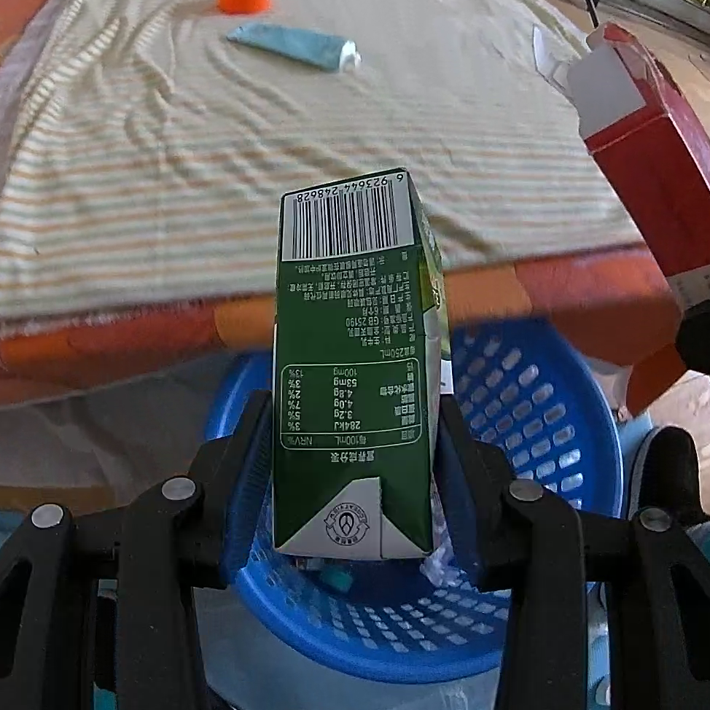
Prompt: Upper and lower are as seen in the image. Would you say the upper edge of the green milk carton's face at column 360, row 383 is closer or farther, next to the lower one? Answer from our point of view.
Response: farther

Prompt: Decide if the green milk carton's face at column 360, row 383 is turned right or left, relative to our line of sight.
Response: left

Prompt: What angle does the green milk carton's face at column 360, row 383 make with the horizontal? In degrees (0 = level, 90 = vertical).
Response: 23 deg

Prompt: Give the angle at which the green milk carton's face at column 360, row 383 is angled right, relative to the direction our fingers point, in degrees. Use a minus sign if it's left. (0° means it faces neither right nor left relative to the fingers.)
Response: -16

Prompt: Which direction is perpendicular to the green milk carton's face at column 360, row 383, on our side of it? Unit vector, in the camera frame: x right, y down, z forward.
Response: (-0.20, -0.20, -0.96)

